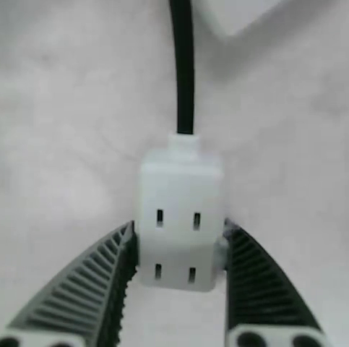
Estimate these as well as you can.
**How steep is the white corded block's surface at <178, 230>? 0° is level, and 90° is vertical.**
7 degrees

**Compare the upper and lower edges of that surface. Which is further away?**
Lower

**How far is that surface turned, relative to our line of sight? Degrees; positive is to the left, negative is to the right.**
6

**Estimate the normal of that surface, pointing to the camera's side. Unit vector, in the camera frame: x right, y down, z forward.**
[-0.10, 0.33, -0.94]

